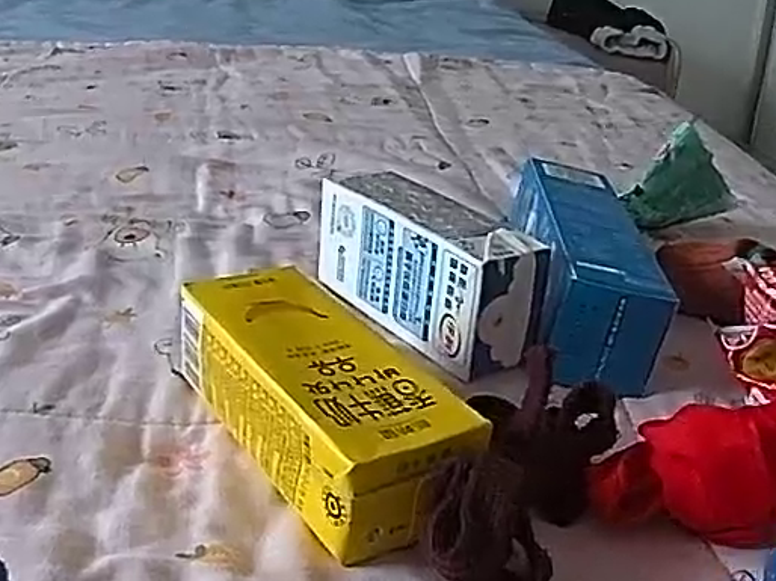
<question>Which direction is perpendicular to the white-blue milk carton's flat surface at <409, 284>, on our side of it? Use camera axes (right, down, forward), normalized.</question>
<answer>[-0.81, 0.16, -0.56]</answer>
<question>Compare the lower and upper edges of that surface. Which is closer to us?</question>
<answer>upper</answer>
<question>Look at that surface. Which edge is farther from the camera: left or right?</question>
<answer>left</answer>
